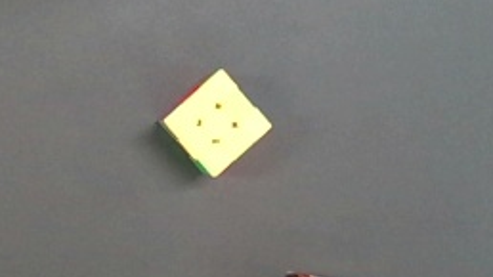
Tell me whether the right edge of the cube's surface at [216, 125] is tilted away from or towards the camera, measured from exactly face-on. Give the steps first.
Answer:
Normal (right, down, forward): [0.19, 0.04, -0.98]
Result: Away.
